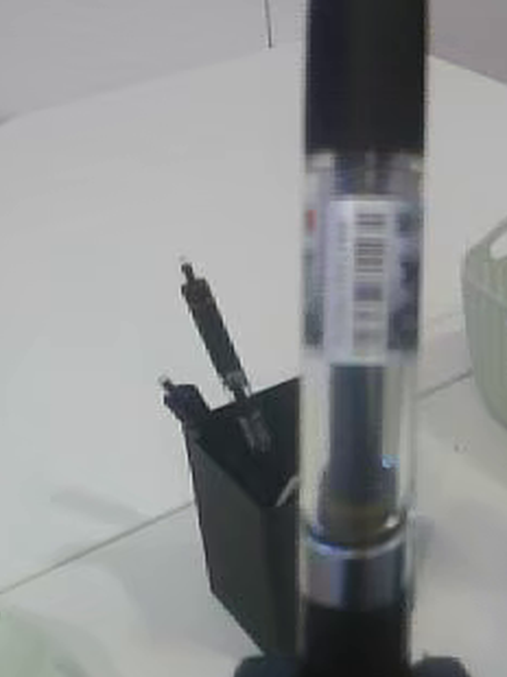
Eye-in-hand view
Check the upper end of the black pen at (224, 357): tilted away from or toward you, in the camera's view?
toward
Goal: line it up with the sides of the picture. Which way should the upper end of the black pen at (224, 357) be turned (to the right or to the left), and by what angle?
turn it right by 24 degrees
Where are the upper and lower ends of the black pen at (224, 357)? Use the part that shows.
(182, 260) and (266, 452)
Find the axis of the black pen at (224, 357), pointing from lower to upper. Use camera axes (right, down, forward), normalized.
x=-0.35, y=-0.85, z=-0.38
